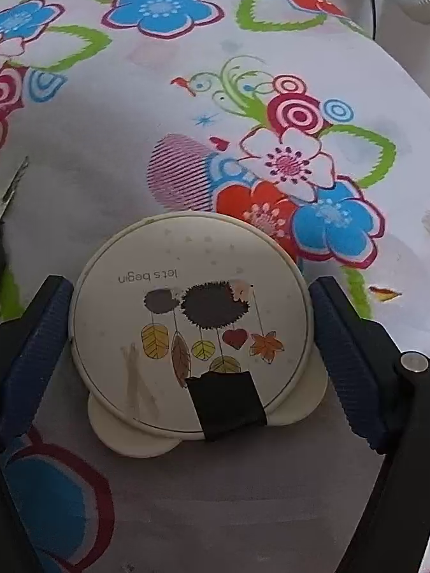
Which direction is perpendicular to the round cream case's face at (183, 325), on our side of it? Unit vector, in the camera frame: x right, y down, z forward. [0.03, -0.37, -0.93]
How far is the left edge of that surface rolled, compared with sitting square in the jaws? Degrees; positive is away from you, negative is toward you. 2
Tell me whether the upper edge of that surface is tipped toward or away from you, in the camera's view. away from me
